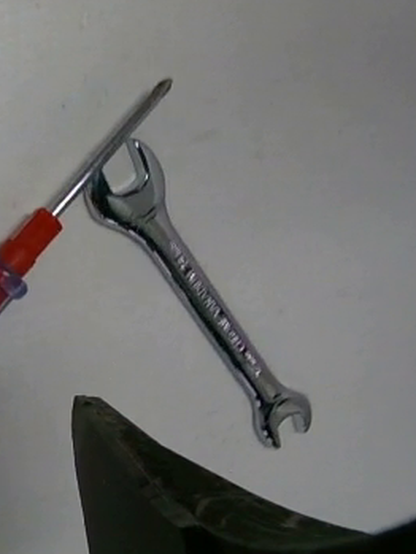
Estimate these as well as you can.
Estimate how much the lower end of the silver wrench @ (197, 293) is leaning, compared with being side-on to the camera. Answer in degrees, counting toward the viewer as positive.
-32
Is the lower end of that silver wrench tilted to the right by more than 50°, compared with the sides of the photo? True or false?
False
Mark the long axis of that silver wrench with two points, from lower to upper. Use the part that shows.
(296, 437) and (104, 158)
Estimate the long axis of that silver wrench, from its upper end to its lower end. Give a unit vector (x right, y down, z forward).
x=0.47, y=0.73, z=0.49
